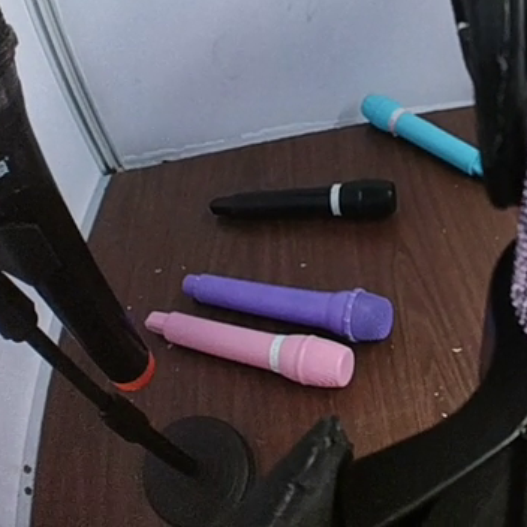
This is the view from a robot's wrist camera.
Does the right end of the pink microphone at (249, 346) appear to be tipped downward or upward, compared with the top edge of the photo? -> Downward.
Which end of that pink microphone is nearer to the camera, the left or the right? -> The right end.
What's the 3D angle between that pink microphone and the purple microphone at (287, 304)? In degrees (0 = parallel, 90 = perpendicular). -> 1°.
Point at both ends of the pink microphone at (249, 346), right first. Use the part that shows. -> (353, 369) and (146, 318)
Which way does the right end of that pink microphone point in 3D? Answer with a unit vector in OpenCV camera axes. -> (0.82, 0.12, -0.55)
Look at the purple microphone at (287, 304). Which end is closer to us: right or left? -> The right end.
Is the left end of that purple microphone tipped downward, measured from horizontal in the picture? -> No.
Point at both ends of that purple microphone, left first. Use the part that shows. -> (183, 282) and (392, 321)
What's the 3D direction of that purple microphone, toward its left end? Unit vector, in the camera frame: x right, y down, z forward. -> (-0.82, -0.12, 0.57)
